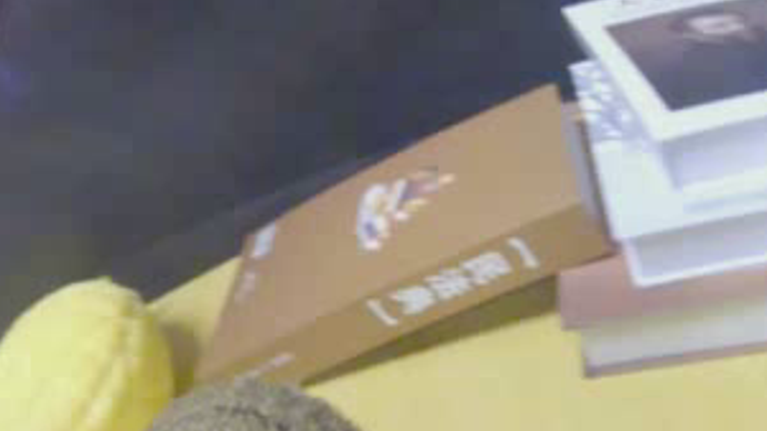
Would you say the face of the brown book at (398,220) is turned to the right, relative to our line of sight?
No
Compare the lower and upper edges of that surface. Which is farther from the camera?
The upper edge
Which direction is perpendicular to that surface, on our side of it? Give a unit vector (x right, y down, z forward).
[-0.58, -0.70, -0.42]
